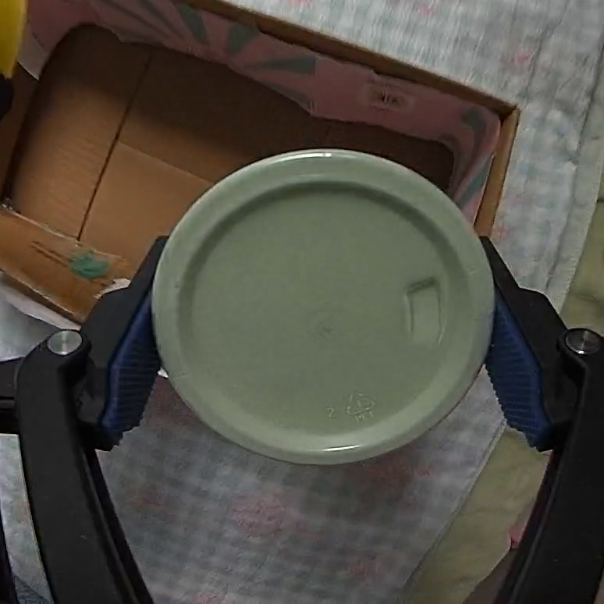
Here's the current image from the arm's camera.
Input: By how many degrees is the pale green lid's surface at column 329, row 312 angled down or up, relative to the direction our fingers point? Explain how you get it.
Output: Normal (right, down, forward): [-0.02, 0.23, -0.97]
Fingers: [0.03, -0.59, 0.81]
Result: up by 23 deg
